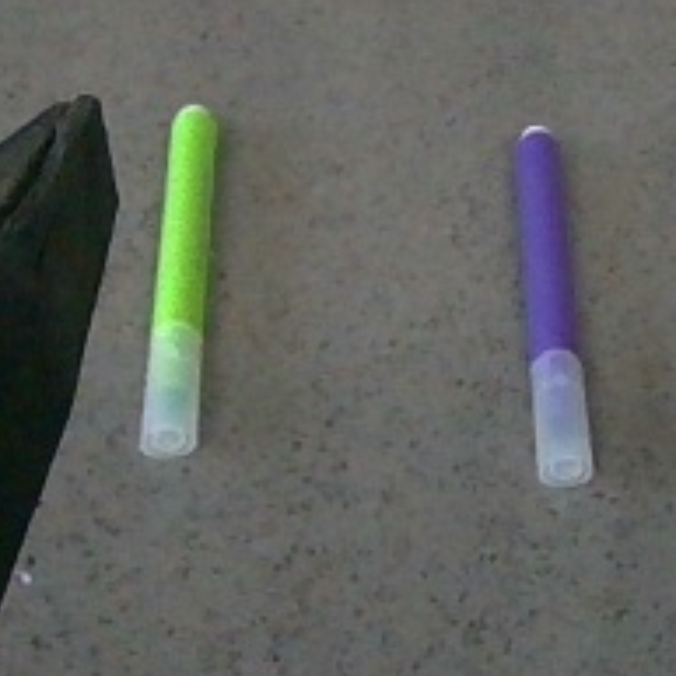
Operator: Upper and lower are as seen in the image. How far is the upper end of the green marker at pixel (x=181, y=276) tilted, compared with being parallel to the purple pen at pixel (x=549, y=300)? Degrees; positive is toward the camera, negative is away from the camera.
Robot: -1
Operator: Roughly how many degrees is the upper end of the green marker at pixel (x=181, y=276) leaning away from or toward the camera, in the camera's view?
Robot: away by 43 degrees
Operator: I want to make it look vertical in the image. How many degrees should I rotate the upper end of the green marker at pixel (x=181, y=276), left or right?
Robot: turn it left by 4 degrees
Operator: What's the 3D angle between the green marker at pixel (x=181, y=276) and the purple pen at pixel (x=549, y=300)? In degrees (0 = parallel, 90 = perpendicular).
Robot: 5 degrees
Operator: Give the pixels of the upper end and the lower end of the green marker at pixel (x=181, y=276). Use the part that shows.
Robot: (x=194, y=106) and (x=167, y=456)
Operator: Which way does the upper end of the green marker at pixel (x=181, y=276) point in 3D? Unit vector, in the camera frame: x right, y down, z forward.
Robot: (-0.05, -0.77, 0.64)
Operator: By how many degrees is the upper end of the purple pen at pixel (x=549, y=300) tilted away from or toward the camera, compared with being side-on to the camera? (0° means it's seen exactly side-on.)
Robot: away by 41 degrees
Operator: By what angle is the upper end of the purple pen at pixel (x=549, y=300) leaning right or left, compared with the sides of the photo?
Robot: left by 5 degrees
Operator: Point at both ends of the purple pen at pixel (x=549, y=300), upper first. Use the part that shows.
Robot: (x=535, y=127) and (x=565, y=486)
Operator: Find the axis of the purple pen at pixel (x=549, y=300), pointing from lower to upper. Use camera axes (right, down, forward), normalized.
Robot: (0.04, -0.77, 0.64)
